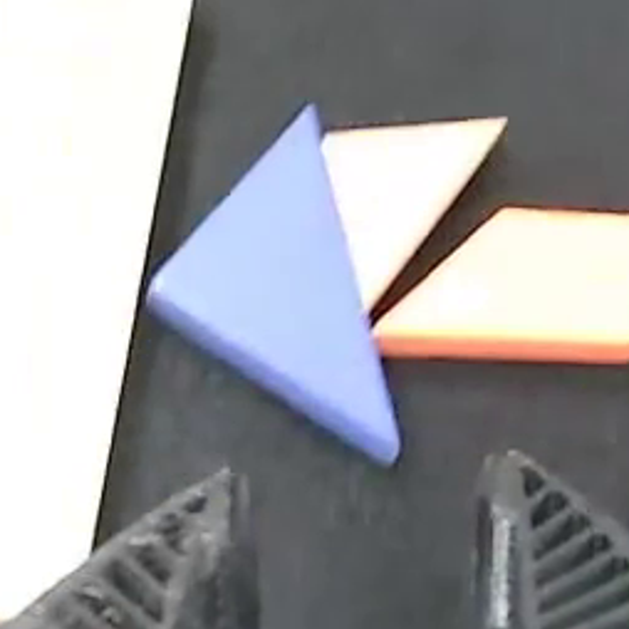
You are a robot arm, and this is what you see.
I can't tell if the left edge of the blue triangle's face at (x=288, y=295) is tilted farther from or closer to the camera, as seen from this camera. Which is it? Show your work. Normal (right, down, forward): [0.16, -0.47, -0.87]
Result: closer
